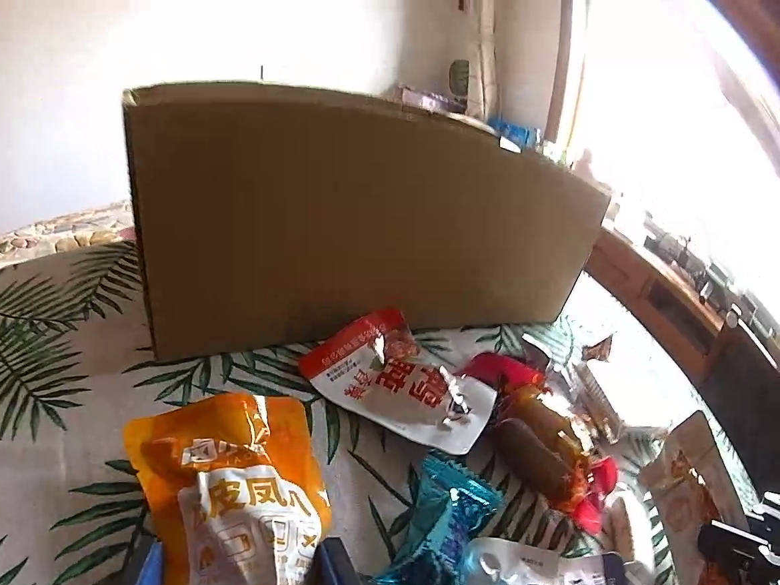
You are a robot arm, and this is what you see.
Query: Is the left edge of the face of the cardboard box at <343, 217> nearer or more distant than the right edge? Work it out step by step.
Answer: Normal (right, down, forward): x=0.48, y=0.57, z=-0.67
Result: Nearer.
